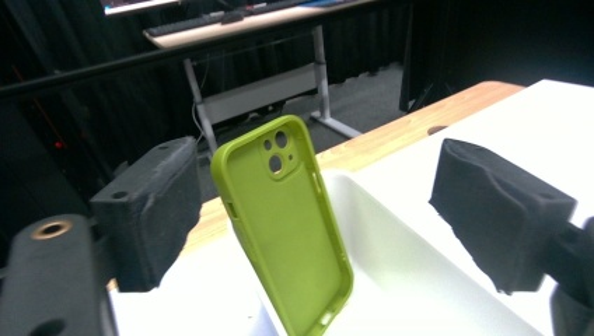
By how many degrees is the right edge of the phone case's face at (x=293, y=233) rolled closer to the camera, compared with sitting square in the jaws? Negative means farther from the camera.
-45

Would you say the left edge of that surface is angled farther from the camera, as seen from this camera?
no

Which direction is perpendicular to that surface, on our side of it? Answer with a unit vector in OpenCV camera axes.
(0.71, 0.00, -0.71)

